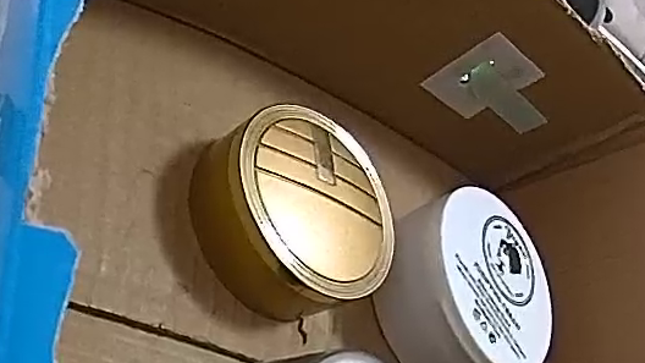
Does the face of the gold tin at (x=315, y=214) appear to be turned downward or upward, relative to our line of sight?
up

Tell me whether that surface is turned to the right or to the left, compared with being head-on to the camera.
right

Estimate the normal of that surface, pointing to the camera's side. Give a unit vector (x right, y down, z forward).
x=0.63, y=-0.38, z=-0.68

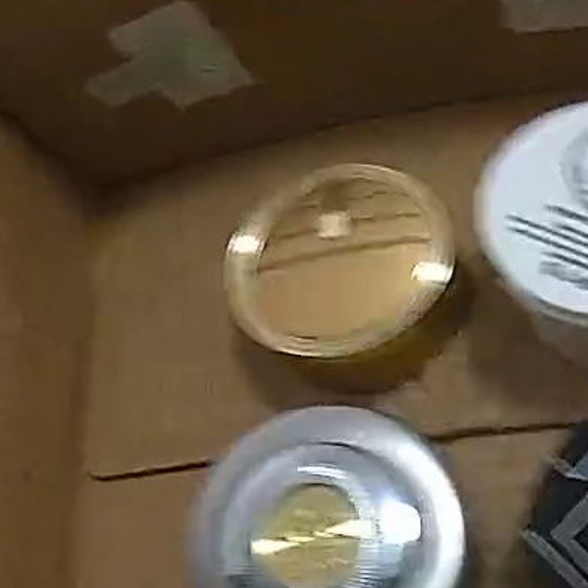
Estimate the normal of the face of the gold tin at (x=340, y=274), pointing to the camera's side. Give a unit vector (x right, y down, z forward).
x=-0.41, y=-0.41, z=-0.82

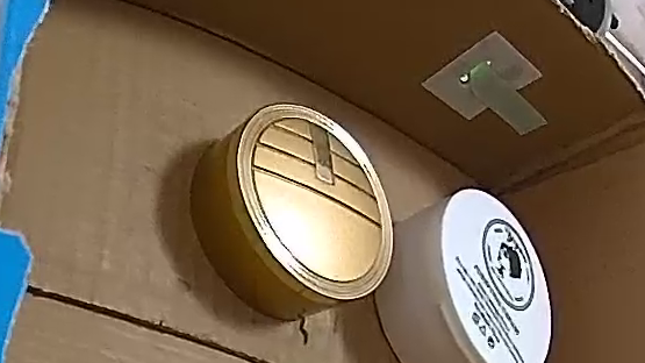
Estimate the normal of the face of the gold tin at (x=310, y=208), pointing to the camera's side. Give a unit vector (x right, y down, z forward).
x=0.61, y=-0.36, z=-0.71

